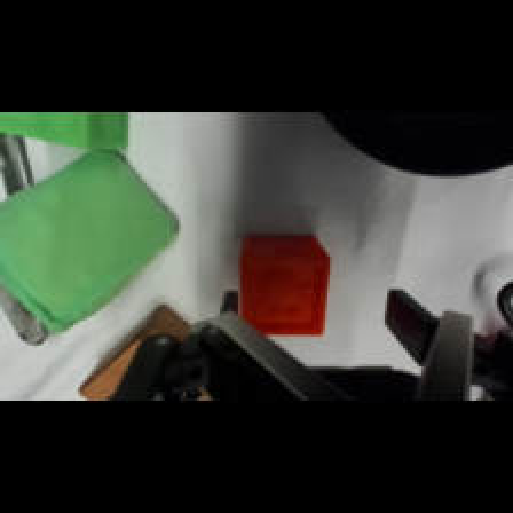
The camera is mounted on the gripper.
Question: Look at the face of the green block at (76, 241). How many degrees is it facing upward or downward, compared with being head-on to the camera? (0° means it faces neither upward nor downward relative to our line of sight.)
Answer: 13° up.

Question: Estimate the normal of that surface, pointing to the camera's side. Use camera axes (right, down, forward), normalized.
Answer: [0.43, -0.18, -0.89]

